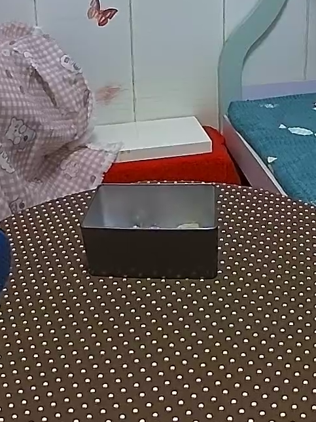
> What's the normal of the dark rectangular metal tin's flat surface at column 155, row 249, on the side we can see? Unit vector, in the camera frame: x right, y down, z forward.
[-0.11, 0.53, -0.84]
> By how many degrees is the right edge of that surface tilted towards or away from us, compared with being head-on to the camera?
Towards by 8°.
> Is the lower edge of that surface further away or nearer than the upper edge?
Further away.
